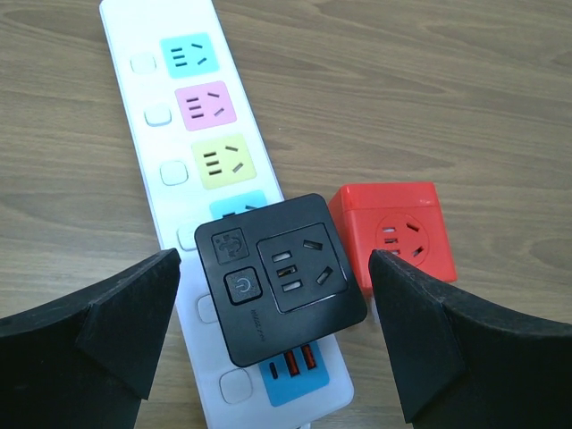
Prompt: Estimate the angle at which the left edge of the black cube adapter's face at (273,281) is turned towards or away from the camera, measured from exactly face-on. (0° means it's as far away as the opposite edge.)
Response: Towards by 8°

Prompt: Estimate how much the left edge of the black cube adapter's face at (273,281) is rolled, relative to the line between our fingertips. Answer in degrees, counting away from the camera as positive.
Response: -10

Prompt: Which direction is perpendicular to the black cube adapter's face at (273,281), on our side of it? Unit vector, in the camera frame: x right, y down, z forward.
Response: [0.17, -0.32, -0.93]

